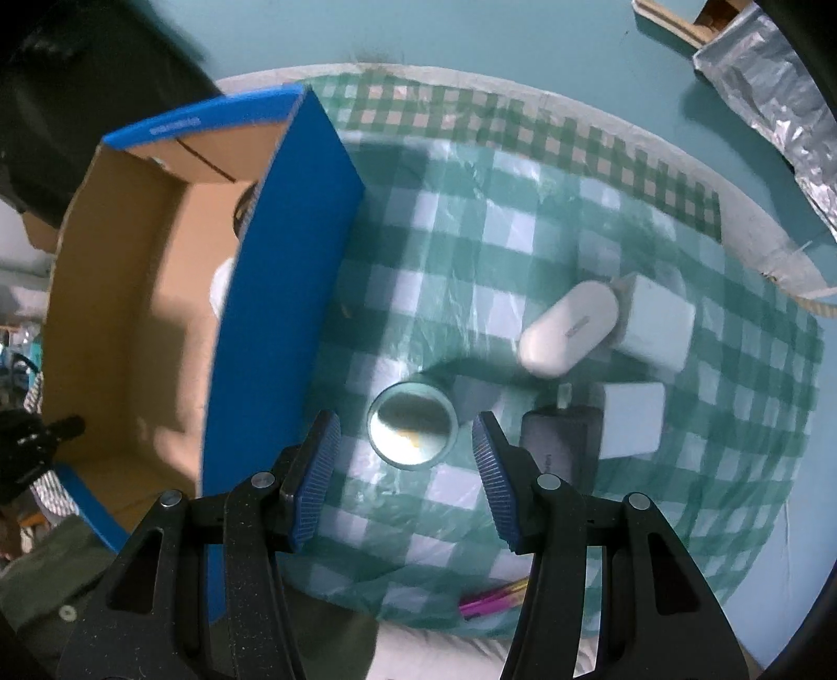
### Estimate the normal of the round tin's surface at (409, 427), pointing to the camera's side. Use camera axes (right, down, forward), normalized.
[-0.14, -0.06, -0.99]

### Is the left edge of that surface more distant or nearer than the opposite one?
More distant.

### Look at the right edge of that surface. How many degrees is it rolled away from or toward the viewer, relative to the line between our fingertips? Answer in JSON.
{"direction": "toward", "degrees": 10}

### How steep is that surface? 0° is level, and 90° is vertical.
3°.

